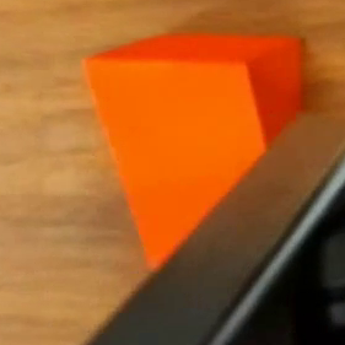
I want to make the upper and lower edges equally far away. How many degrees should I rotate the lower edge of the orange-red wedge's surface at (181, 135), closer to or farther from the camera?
Turn it 38 degrees closer to the camera
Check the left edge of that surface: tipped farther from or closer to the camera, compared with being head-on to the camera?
Farther from the camera
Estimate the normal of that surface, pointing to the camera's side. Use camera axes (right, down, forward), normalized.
(-0.41, 0.59, -0.70)
